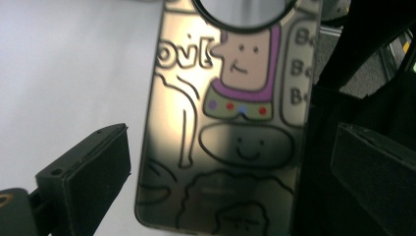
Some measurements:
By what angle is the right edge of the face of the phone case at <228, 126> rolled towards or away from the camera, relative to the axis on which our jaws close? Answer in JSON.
{"direction": "towards", "degrees": 3}
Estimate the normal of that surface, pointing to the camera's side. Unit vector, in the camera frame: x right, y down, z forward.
x=-0.05, y=-0.01, z=-1.00
